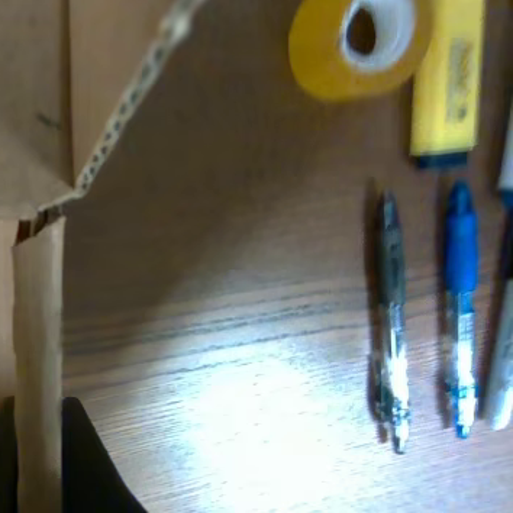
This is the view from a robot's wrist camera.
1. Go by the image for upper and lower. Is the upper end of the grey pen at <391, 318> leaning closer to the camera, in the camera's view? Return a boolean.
true
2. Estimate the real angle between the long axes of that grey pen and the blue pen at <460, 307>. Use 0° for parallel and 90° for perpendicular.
2 degrees
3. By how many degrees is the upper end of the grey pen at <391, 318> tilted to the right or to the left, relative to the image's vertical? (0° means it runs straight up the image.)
1 degree left
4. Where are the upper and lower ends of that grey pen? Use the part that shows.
<389, 193> and <392, 451>
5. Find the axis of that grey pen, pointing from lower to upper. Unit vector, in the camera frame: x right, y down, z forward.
x=-0.08, y=-0.95, z=-0.30
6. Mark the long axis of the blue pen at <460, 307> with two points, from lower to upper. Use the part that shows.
<461, 438> and <459, 181>
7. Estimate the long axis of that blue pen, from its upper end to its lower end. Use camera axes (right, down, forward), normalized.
x=0.10, y=0.94, z=0.31
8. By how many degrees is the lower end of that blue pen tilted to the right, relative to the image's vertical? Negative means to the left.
0
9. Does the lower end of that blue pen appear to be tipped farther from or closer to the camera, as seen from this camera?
farther
